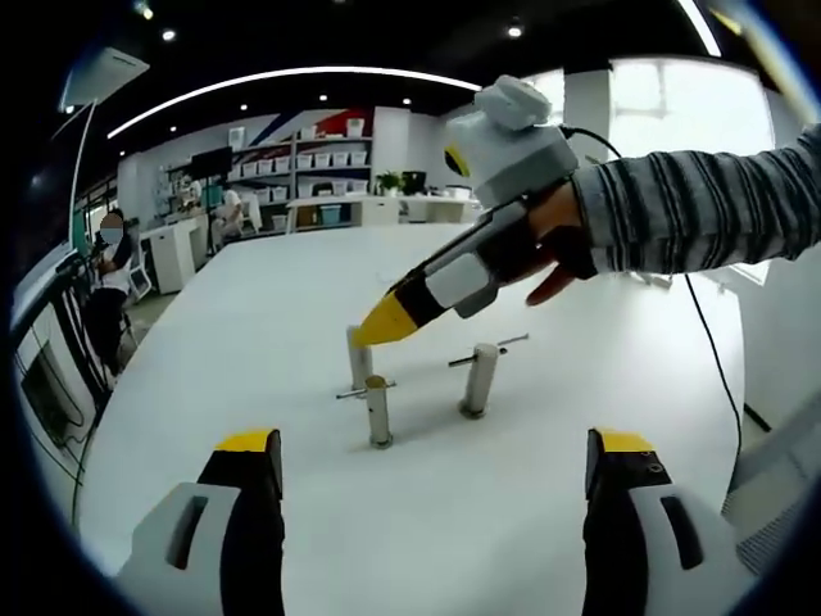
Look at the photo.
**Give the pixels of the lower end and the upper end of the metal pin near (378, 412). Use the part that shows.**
(382, 448) and (374, 375)

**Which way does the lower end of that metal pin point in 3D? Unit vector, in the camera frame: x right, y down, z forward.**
[-0.02, 0.90, 0.44]

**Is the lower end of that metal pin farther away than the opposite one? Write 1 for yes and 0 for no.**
1

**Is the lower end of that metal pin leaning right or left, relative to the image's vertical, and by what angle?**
6° right.

